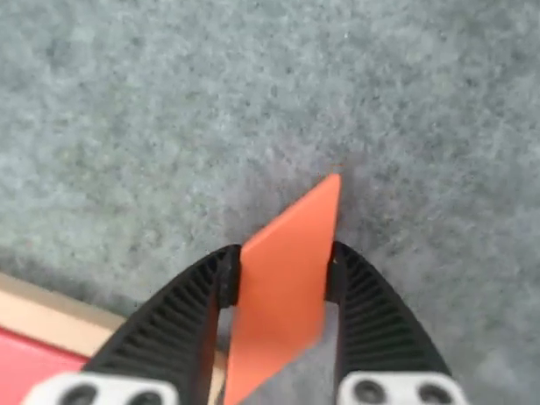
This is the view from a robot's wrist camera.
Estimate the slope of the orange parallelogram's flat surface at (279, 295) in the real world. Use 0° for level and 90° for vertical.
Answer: 5°
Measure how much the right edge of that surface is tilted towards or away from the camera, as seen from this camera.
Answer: away by 7°
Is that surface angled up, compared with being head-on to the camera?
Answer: no
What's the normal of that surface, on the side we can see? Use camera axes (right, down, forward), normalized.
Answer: [0.09, 0.26, -0.96]
